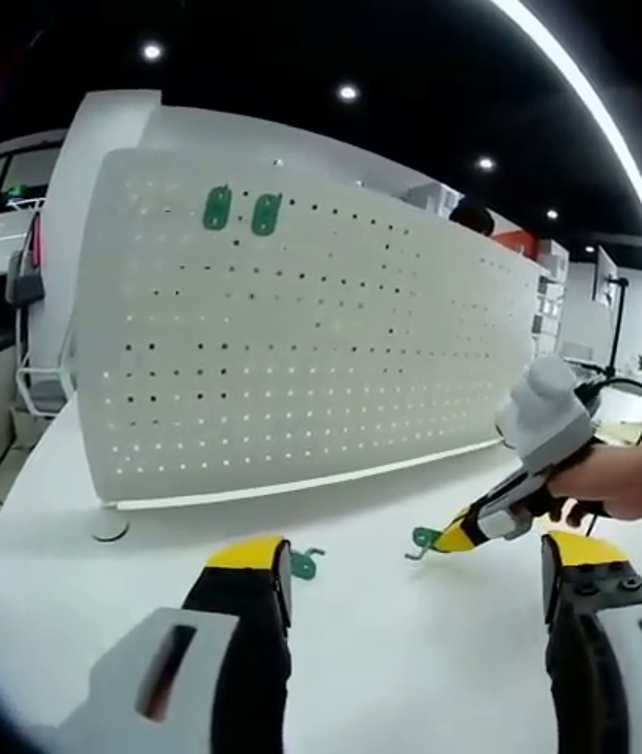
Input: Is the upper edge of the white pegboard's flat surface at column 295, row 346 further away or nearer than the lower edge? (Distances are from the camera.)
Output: Nearer.
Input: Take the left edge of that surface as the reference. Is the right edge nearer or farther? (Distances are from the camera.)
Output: Farther.
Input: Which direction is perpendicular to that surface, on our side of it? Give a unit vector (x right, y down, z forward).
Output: (0.41, 0.25, -0.88)
